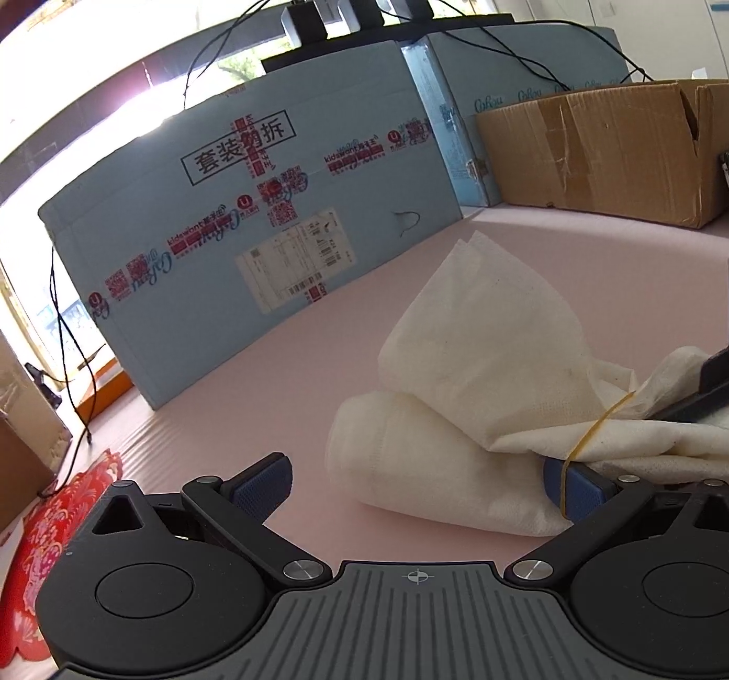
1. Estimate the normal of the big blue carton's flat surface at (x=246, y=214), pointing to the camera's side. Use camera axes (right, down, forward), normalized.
x=0.40, y=0.24, z=-0.89
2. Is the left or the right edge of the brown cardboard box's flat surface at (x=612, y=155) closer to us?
Right.
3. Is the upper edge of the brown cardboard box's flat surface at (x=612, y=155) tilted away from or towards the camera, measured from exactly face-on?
Towards.
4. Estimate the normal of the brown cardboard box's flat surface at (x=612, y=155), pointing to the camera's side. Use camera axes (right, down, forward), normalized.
x=-0.83, y=0.55, z=-0.11
